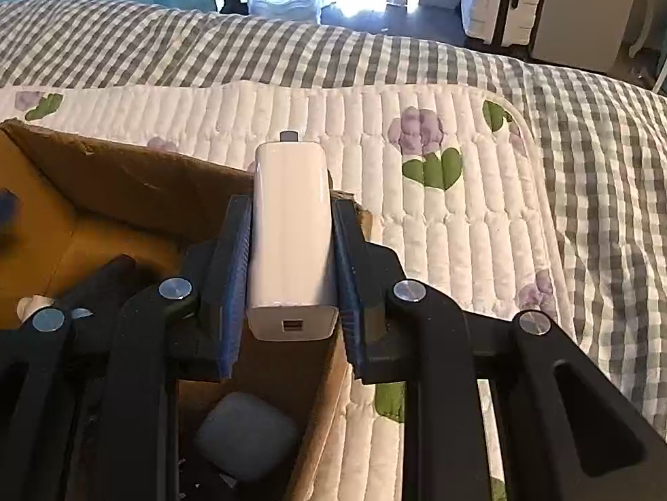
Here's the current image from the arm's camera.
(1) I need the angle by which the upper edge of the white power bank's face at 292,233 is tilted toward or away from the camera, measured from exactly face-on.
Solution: away from the camera by 28 degrees
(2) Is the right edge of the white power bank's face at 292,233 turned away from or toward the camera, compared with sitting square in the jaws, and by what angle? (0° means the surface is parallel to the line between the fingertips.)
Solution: toward the camera by 1 degree
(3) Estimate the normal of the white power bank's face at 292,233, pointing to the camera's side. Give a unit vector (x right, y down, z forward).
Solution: [0.07, -0.44, -0.90]
